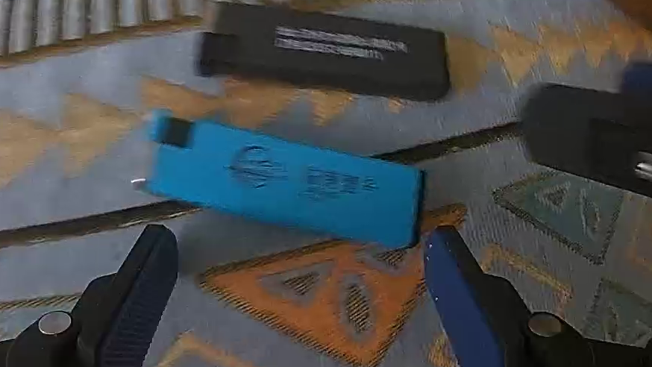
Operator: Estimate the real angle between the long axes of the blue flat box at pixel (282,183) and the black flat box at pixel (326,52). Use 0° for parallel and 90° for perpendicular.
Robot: 7 deg.
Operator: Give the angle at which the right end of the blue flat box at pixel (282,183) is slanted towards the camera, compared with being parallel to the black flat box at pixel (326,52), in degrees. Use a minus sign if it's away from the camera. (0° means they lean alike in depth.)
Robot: 3
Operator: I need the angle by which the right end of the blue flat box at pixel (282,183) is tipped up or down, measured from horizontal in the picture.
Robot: Down by 13 deg.
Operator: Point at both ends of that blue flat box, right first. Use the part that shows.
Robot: (423,212) and (143,149)
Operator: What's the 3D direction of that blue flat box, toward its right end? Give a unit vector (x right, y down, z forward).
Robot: [0.96, 0.21, 0.18]
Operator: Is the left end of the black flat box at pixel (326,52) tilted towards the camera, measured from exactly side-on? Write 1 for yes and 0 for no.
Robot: 1
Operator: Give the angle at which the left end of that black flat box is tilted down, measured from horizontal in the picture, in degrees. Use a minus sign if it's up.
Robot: -9
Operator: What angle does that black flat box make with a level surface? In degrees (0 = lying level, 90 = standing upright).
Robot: 1 deg.
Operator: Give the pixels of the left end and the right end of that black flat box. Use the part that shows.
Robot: (198,34) and (453,73)
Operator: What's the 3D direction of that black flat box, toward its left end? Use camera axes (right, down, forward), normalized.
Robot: [-0.97, -0.09, -0.23]
